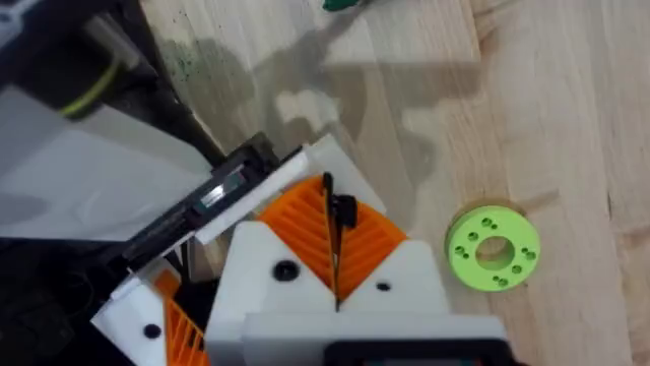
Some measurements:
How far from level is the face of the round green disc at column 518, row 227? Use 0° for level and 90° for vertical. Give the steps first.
Normal (right, down, forward): [-0.09, 0.26, -0.96]
Up: [-0.08, 0.27, -0.96]
Result: 1°
